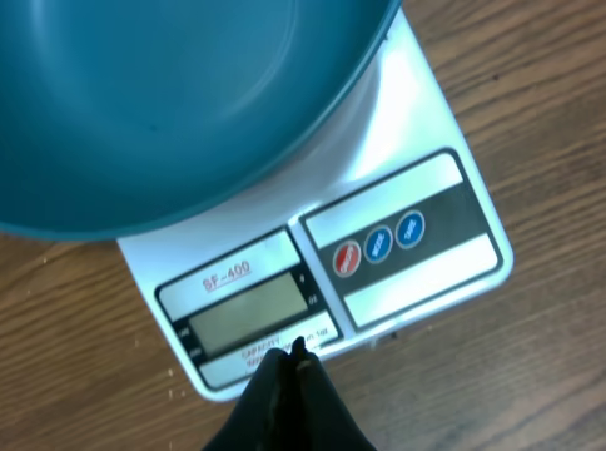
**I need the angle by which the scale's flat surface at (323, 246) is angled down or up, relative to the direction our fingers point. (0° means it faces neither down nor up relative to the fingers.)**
18 degrees up.

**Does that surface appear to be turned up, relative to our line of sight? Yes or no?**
No.

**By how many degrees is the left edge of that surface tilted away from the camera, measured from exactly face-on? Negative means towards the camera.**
1

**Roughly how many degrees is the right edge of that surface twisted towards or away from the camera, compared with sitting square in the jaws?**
5 degrees towards the camera.

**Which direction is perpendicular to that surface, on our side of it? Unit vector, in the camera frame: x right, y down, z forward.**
(-0.07, 0.14, -0.99)

